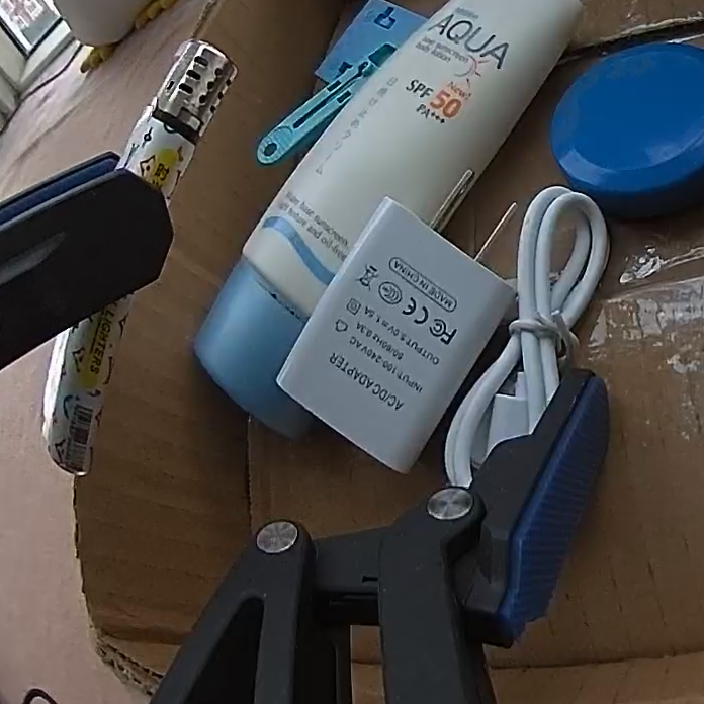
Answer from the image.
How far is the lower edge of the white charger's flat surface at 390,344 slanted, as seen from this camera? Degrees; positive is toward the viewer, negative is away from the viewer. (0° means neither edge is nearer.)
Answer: -2
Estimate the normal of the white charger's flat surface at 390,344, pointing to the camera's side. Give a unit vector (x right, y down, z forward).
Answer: (-0.20, 0.05, -0.98)
